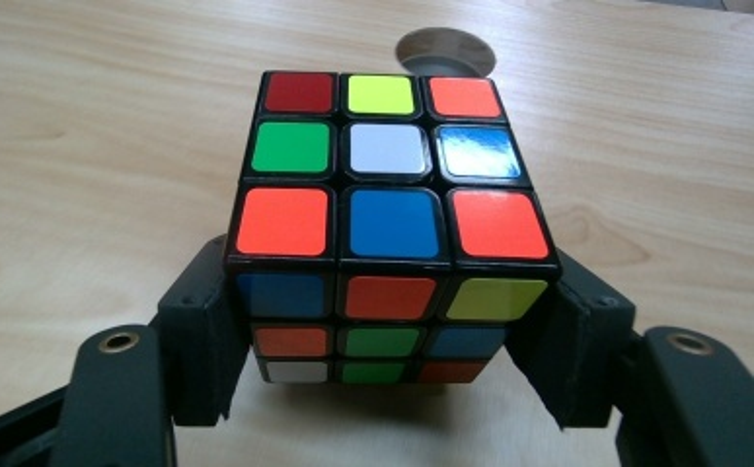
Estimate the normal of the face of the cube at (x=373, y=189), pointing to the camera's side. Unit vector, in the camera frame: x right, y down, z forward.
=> [0.12, -0.55, -0.82]
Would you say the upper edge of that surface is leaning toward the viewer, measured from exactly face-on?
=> No.
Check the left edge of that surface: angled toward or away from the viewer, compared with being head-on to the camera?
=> Toward.
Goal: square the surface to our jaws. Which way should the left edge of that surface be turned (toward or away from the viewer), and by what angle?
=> Turn it 2° away from the viewer.
